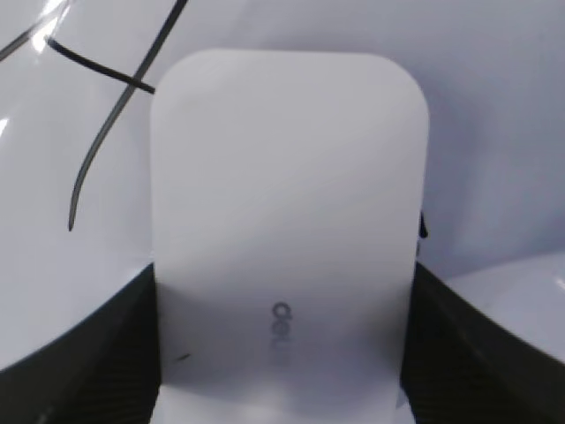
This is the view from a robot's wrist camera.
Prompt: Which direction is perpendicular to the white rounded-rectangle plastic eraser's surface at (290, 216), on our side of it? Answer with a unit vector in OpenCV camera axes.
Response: [-0.01, 0.21, -0.98]

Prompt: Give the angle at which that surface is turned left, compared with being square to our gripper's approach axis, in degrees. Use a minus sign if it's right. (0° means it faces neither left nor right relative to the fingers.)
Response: 2

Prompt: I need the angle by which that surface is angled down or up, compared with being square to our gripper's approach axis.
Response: up by 14 degrees

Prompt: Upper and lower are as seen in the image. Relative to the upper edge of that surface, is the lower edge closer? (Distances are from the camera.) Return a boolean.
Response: false

